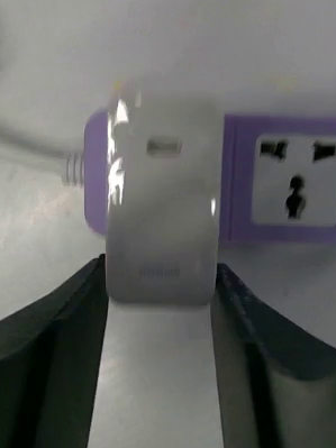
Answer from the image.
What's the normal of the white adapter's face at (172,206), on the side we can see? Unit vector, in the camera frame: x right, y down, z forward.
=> x=0.07, y=0.18, z=-0.98
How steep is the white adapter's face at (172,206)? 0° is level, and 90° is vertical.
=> 6 deg
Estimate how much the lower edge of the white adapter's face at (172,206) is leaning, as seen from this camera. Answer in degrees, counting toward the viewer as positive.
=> -8
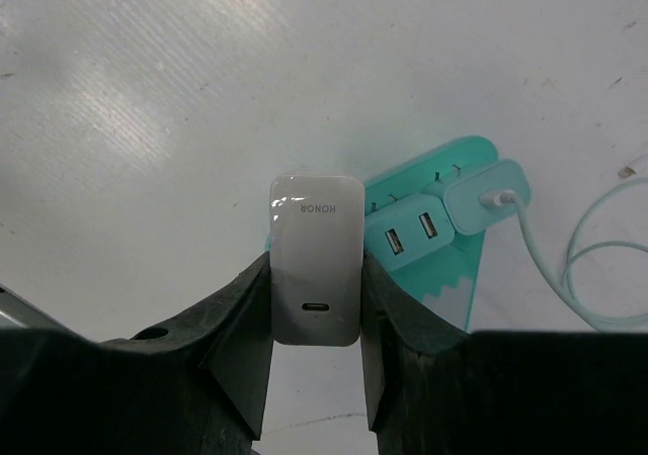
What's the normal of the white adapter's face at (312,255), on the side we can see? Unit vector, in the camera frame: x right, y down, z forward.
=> x=-0.03, y=0.18, z=-0.98
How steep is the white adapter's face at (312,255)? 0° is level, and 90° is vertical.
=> 9 deg
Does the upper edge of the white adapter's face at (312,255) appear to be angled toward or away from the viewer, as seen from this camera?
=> Toward
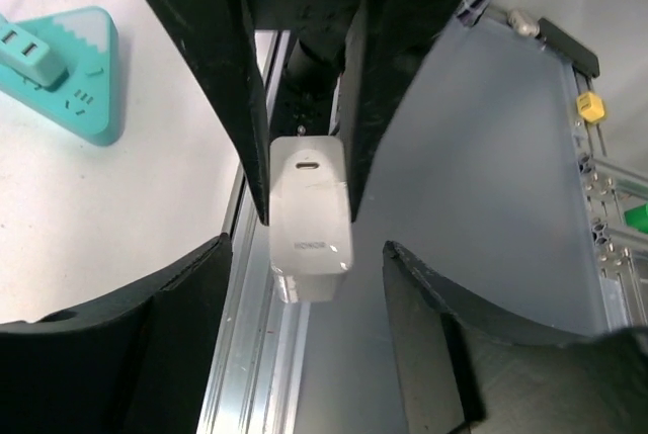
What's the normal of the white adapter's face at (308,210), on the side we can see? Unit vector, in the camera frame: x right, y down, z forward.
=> x=0.03, y=-0.38, z=-0.93
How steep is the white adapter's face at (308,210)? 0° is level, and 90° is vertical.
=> 18 deg
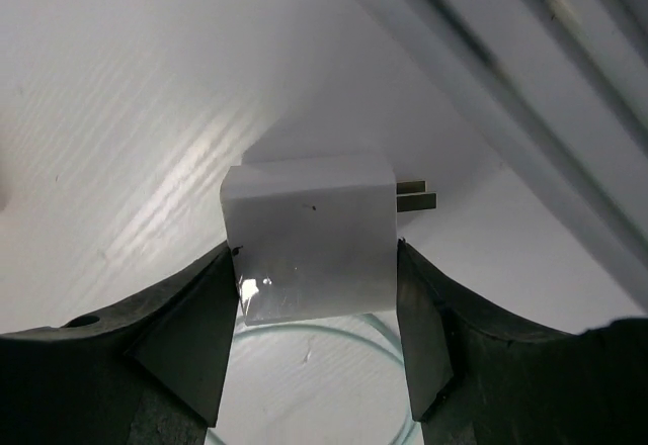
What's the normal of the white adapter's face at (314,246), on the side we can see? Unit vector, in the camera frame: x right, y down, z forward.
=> x=0.01, y=0.44, z=-0.90
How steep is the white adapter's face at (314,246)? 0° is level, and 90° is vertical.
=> 1 deg
